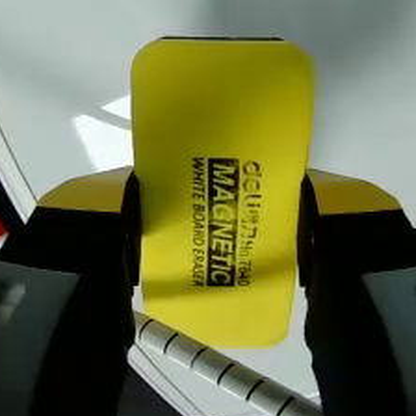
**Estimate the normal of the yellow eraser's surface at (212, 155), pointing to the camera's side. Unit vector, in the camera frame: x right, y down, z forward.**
[-0.05, 0.42, -0.91]

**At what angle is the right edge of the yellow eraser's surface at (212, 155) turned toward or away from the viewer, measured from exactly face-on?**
toward the viewer by 3°

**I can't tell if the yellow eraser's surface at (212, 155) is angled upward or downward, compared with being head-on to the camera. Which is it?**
downward

